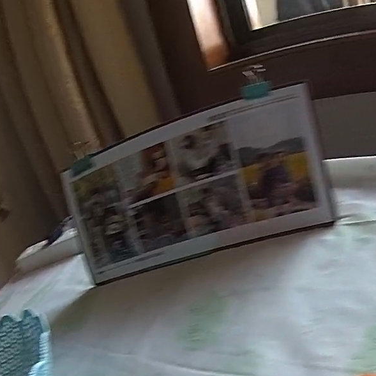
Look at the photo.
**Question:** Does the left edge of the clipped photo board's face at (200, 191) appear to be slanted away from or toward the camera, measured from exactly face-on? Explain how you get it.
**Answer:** Normal (right, down, forward): (-0.37, 0.09, -0.93)
Result: Away from the camera.

